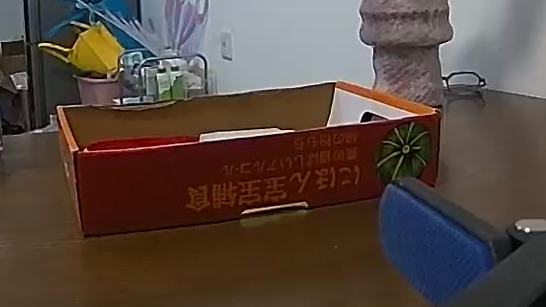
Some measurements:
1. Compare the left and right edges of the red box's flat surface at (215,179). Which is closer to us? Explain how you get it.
Normal (right, down, forward): x=0.34, y=0.24, z=-0.91
Result: the left edge
